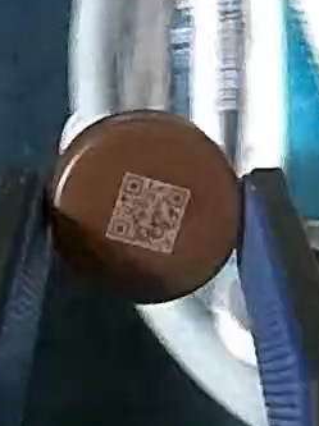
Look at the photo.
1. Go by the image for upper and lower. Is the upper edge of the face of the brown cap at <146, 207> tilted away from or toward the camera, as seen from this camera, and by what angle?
Toward by 8 degrees
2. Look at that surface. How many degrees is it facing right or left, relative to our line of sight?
Right by 4 degrees
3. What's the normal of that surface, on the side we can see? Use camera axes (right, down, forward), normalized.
x=0.09, y=0.14, z=-0.99
